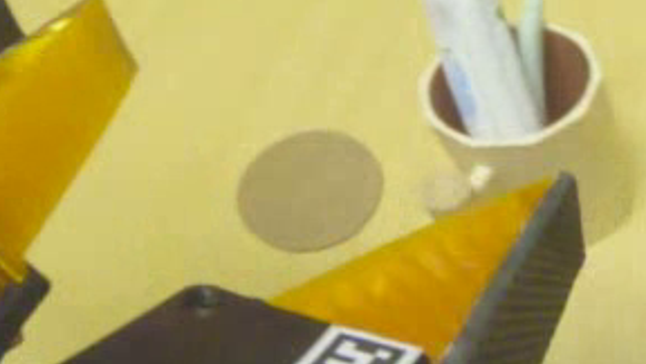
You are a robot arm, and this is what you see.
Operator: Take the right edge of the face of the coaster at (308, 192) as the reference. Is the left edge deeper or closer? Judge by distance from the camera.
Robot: deeper
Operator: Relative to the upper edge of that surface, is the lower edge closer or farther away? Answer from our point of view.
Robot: closer
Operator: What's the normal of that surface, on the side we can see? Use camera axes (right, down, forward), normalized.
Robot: (-0.40, -0.54, -0.74)
